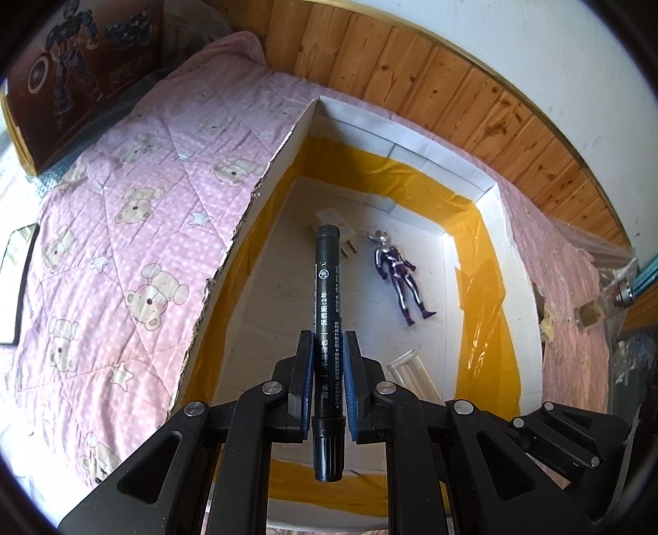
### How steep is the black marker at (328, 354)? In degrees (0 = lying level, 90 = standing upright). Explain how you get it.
Ends: upper (327, 224); lower (328, 482)
Axis, lower to upper (right, down, forward): x=-0.01, y=-0.90, z=0.43
Up: x=0.27, y=-0.46, z=-0.85
Result: 2 degrees

